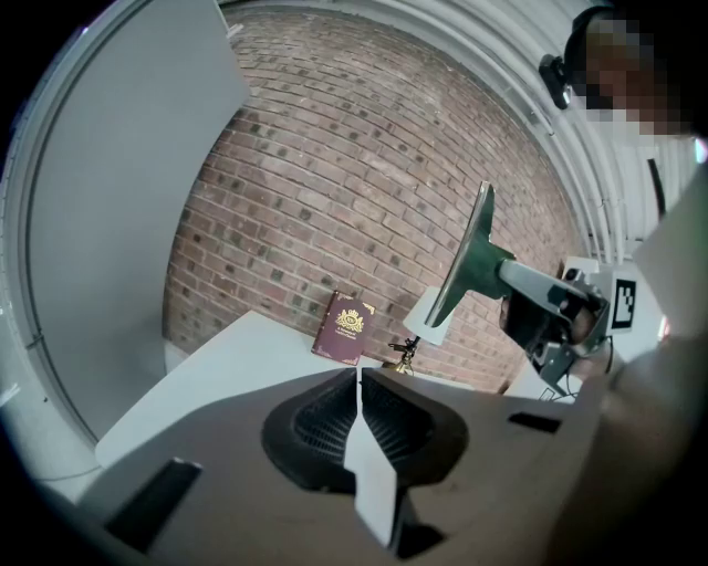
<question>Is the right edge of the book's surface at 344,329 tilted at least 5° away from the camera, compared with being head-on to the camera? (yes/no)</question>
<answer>yes</answer>
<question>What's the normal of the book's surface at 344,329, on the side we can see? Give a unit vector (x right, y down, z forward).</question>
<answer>[0.34, -0.20, -0.92]</answer>
